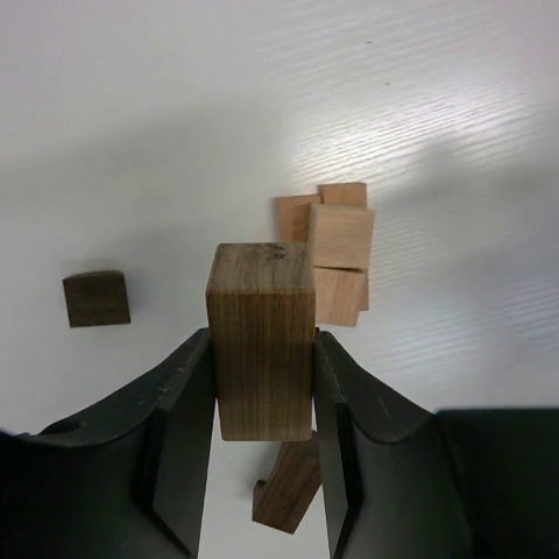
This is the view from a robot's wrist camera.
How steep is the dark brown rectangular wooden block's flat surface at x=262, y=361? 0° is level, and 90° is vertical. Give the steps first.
Normal (right, down, forward): [-0.02, 0.46, -0.89]
Up: [0.01, 0.25, -0.97]
Result: 14°.
